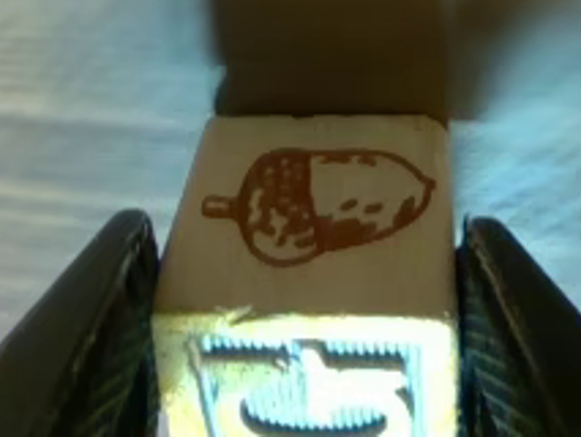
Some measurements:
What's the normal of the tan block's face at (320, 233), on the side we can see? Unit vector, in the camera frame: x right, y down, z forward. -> (-0.06, -0.74, -0.67)
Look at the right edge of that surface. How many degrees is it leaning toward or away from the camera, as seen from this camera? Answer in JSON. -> {"direction": "toward", "degrees": 4}
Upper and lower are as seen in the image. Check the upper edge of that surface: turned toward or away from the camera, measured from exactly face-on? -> away
